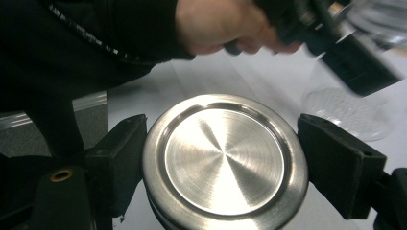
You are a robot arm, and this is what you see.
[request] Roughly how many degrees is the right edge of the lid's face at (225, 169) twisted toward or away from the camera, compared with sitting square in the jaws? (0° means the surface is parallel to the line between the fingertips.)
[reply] away from the camera by 1 degree
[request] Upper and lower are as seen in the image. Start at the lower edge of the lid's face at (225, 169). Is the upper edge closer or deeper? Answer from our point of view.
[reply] deeper
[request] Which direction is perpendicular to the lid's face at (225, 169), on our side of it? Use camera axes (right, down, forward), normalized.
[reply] (0.03, -0.59, -0.81)
